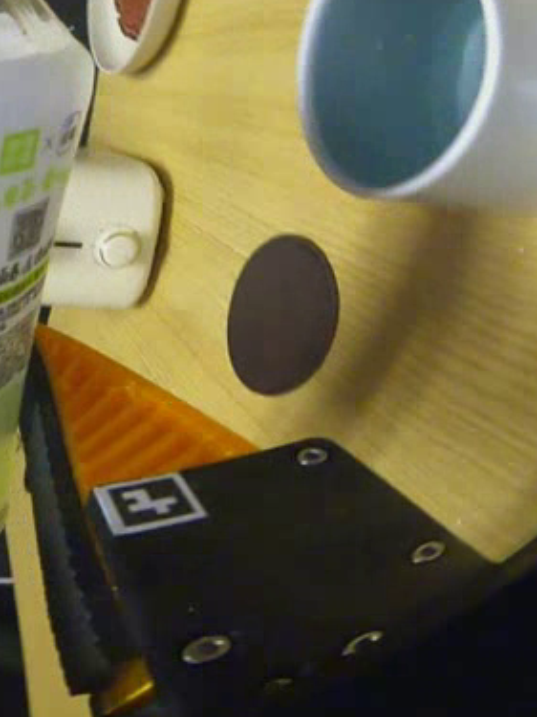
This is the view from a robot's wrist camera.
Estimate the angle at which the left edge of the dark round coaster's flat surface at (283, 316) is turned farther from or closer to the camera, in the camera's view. farther by 45 degrees
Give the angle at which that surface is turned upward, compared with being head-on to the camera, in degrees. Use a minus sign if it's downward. -3
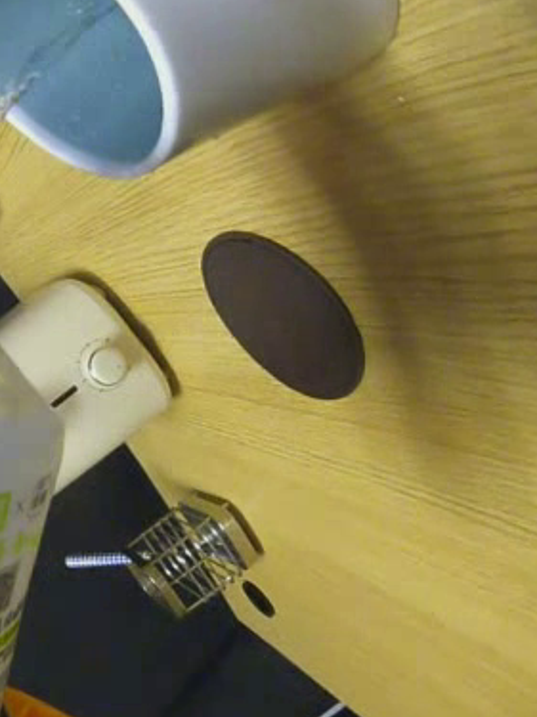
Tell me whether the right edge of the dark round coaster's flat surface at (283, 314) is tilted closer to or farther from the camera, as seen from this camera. closer
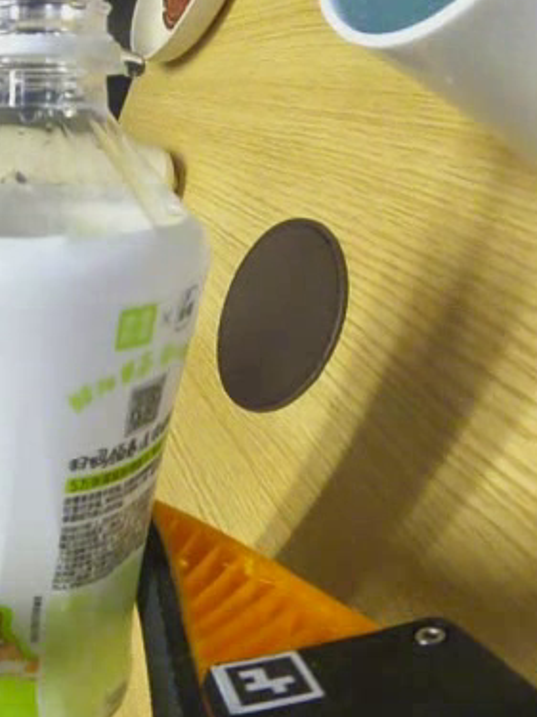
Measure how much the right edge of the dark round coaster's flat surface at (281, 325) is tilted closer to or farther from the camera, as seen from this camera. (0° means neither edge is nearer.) closer by 47 degrees
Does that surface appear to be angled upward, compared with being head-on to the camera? yes
